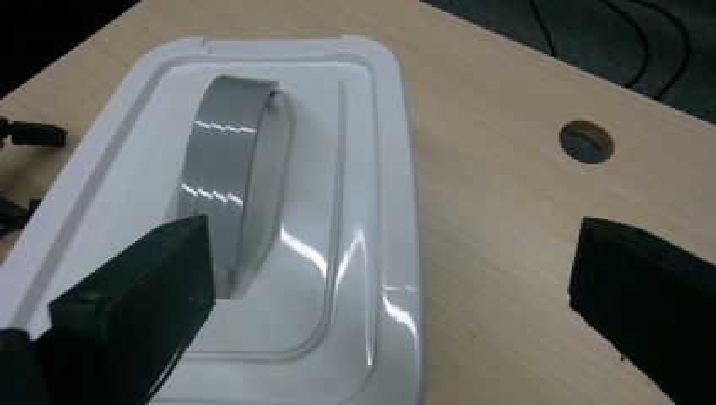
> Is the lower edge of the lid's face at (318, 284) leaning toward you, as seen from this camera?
yep
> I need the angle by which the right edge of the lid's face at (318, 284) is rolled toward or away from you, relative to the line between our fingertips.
toward me by 4°
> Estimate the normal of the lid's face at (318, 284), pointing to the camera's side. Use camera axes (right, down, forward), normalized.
(-0.05, -0.55, -0.84)
